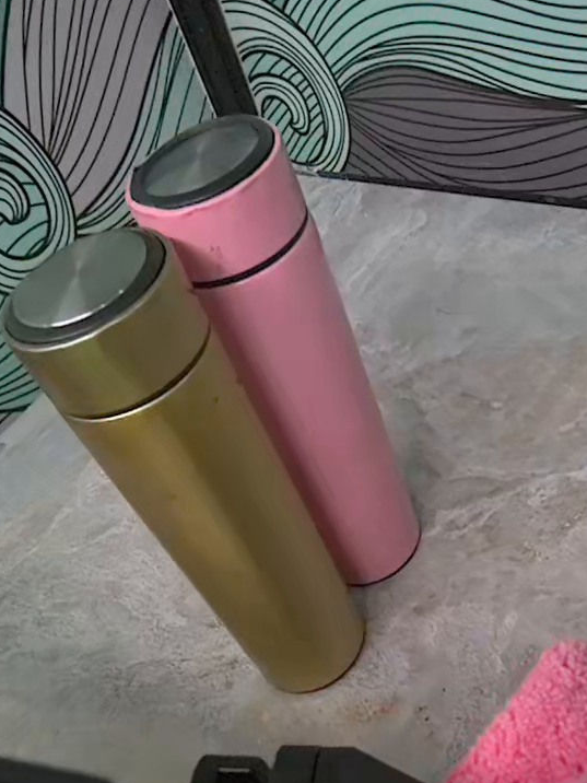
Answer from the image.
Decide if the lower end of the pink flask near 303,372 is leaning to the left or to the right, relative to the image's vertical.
to the right
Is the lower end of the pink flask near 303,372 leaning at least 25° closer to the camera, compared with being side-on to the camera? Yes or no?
no
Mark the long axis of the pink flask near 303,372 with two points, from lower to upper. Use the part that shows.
393,573 and 193,128
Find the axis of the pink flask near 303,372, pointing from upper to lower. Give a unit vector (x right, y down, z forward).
x=0.37, y=0.73, z=0.58
